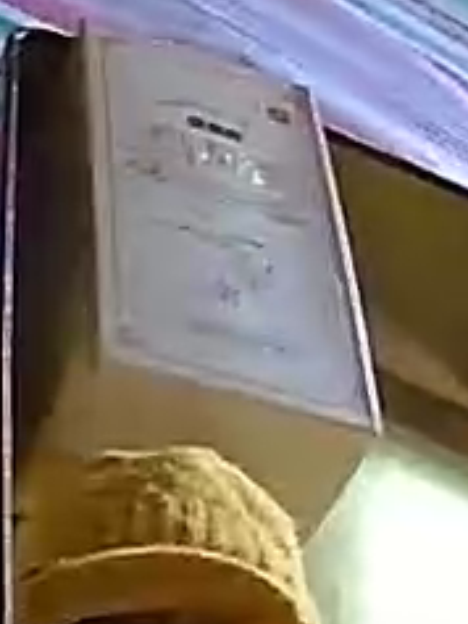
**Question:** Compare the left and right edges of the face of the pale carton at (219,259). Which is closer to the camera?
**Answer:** left

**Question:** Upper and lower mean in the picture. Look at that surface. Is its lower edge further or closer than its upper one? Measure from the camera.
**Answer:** closer

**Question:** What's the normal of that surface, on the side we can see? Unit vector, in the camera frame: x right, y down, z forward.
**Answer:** x=0.41, y=-0.68, z=-0.60

